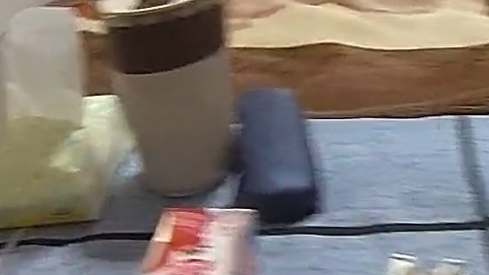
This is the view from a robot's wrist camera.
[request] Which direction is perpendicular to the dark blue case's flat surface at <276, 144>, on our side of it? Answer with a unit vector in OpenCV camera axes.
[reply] [-0.09, -0.85, -0.52]
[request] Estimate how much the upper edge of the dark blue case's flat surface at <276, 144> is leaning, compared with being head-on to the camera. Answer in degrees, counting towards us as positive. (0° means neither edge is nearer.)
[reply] -58
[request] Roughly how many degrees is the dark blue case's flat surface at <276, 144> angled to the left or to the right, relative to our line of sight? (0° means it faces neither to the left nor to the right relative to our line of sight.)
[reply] 7° to the left.
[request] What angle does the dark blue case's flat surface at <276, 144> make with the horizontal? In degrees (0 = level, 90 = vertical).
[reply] 4°.
